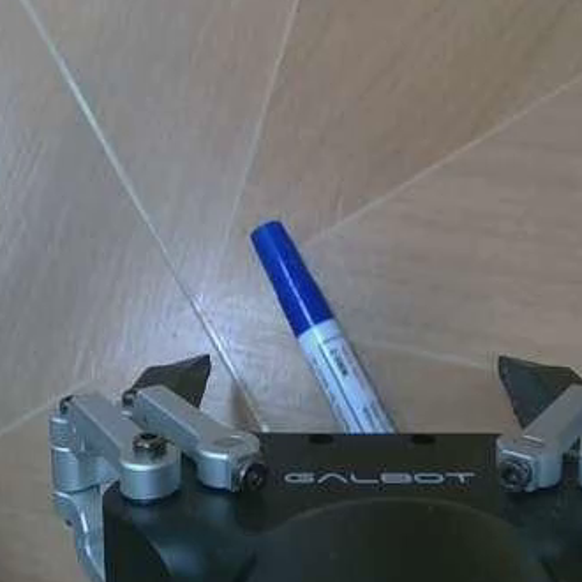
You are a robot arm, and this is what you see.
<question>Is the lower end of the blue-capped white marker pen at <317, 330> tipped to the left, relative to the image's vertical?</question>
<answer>no</answer>
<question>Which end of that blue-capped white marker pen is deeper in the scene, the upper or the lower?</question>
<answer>upper</answer>
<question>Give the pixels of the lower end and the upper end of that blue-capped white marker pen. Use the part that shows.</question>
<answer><373, 442> and <263, 224></answer>
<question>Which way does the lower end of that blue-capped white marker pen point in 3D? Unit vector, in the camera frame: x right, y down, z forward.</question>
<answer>(0.43, 0.84, -0.33)</answer>
